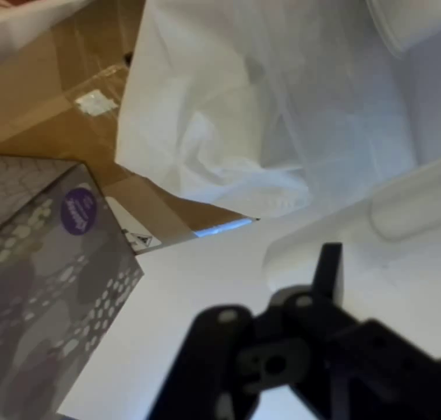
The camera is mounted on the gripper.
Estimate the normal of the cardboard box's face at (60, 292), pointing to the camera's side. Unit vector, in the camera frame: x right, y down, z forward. (0.91, 0.06, -0.41)
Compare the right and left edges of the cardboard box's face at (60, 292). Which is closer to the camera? the left edge
